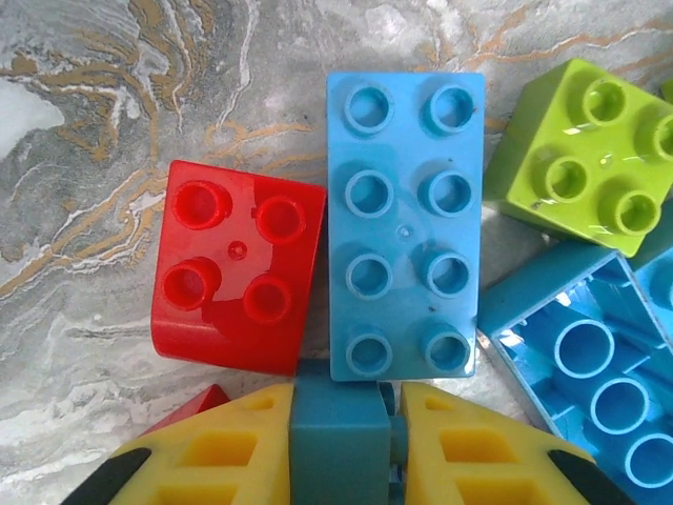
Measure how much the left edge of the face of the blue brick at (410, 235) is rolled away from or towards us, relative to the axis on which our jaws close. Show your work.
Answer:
Normal (right, down, forward): x=0.03, y=0.12, z=-0.99
Line between the fingertips: x=1.00, y=0.00, z=-0.03
Result: Towards us by 3°
